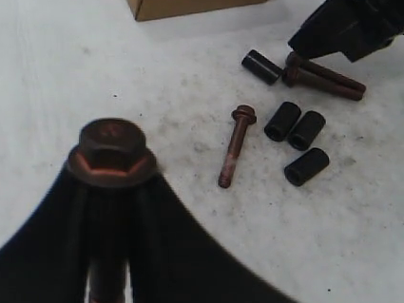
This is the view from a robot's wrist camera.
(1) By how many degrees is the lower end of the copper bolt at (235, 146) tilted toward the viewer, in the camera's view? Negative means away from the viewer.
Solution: 28
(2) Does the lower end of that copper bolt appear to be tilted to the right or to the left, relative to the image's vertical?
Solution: to the left
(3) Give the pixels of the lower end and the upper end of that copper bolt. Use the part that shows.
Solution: (222, 187) and (247, 105)
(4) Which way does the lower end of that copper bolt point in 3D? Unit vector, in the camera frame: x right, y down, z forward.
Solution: [-0.31, 0.85, -0.43]
